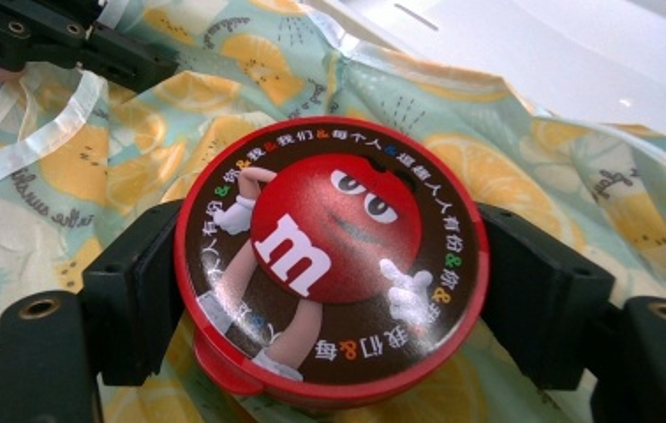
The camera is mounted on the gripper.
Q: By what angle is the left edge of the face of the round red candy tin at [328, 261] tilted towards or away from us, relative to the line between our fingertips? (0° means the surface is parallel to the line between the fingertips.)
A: 1° away
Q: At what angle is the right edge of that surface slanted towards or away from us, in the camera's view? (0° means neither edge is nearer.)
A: 4° away
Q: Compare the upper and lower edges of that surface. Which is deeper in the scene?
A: upper
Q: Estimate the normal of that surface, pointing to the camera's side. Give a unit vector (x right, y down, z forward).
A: [0.08, -0.48, -0.87]
